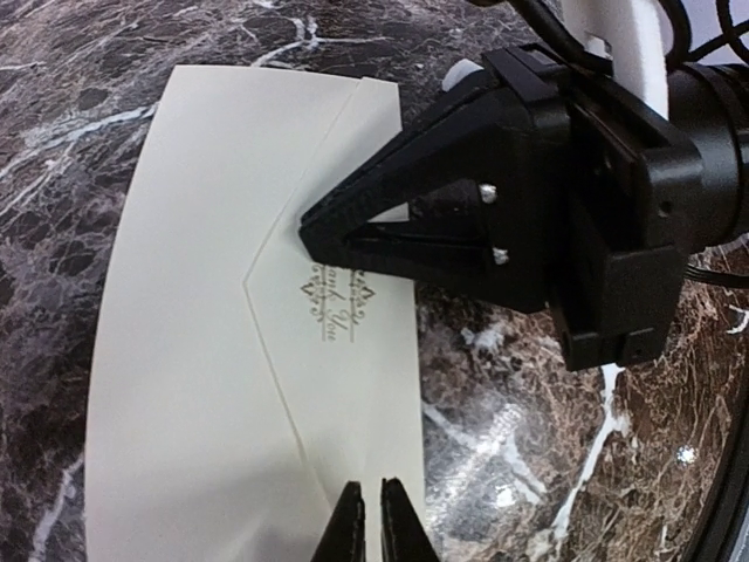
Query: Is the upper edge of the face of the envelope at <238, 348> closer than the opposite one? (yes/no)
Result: No
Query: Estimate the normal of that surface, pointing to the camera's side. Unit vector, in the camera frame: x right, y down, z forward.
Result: [0.24, -0.37, -0.90]
